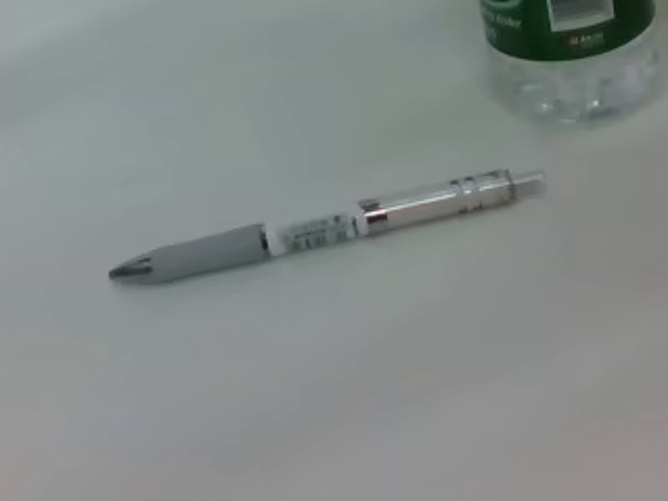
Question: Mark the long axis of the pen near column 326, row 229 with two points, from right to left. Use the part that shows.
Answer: column 544, row 179 and column 110, row 279

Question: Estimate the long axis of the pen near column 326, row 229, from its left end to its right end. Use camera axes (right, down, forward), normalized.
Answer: (0.97, -0.23, -0.06)

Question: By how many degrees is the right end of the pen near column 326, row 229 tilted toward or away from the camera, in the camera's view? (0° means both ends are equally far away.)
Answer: 4 deg toward the camera.

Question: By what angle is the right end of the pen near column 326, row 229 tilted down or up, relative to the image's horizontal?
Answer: 13 deg up.

